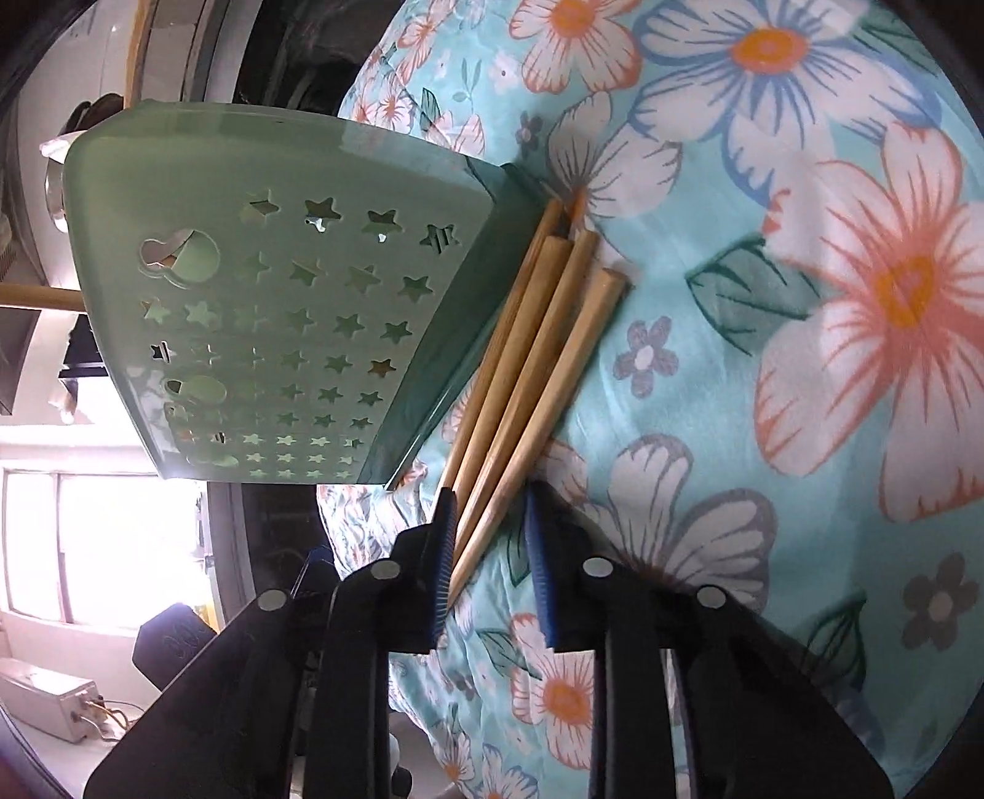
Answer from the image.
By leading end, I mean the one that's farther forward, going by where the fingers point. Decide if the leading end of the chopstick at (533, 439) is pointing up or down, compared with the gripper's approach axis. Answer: Down.
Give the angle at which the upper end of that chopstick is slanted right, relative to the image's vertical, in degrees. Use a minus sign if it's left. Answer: 27
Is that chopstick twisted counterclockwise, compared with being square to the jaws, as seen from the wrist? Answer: No.
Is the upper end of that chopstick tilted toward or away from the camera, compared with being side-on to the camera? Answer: Toward.
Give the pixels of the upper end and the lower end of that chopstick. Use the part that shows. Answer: (614, 270) and (444, 603)
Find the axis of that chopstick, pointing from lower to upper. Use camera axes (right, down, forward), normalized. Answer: (0.33, -0.81, -0.48)
